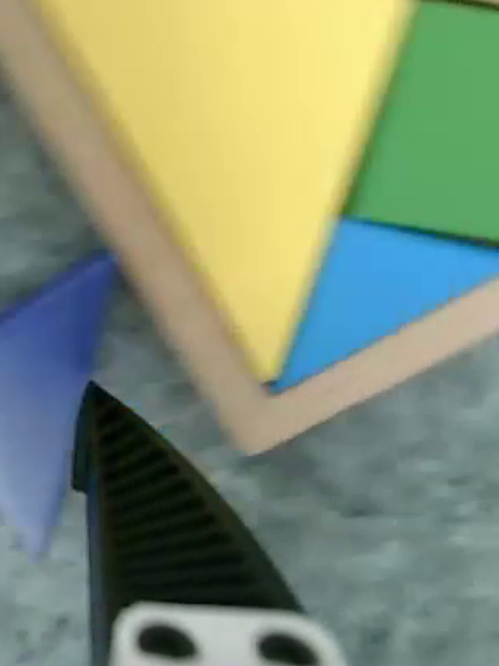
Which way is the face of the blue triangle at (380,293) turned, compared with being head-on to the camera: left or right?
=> right
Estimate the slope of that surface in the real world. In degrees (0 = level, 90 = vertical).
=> 4°
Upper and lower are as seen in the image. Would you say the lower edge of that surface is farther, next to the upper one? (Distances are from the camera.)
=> yes
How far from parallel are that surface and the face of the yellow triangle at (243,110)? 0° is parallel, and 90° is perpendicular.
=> 4°
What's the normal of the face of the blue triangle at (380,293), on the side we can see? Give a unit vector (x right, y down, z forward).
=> [0.26, 0.36, -0.90]
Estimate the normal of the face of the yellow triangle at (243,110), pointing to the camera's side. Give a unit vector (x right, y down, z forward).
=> [0.20, 0.35, -0.92]
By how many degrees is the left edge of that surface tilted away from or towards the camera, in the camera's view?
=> 11° towards
